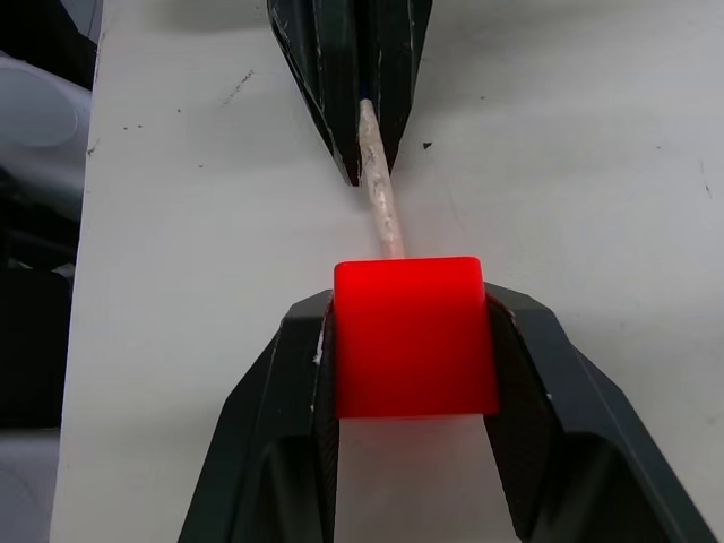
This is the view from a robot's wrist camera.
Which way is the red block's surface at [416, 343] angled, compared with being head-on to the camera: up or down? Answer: up
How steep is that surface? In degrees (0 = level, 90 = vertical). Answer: 1°
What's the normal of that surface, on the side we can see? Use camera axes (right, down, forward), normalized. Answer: [-0.07, -0.31, -0.95]
